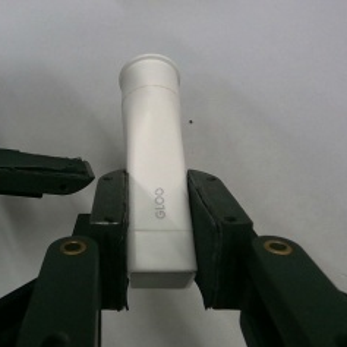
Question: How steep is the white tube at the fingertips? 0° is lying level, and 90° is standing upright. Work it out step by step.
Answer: Ends: lower (x=162, y=288); upper (x=148, y=54)
Axis, upper to lower (right, down, forward): [0.08, 0.85, -0.52]
Up: [0.04, -0.52, -0.86]
Result: 1°

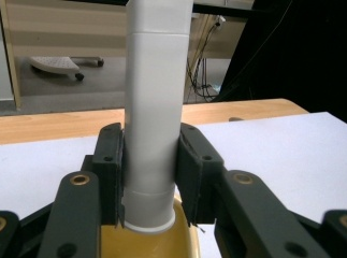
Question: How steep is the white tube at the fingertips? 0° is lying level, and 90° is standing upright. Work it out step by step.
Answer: Ends: lower (x=145, y=233); upper (x=161, y=0)
Axis, upper to lower (right, down, forward): [-0.09, 0.96, 0.27]
Up: [0.27, -0.78, -0.57]
Result: 67°

